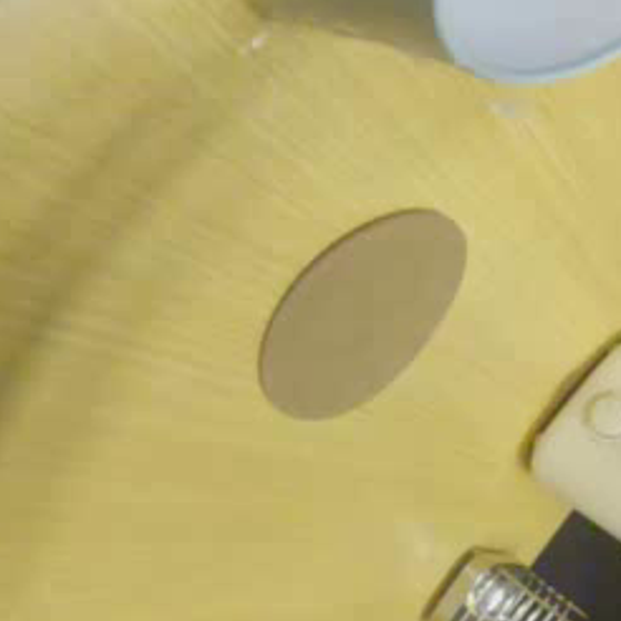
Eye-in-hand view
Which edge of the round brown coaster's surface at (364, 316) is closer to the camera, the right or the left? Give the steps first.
Normal (right, down, forward): (0.60, 0.48, -0.64)
Result: Left.
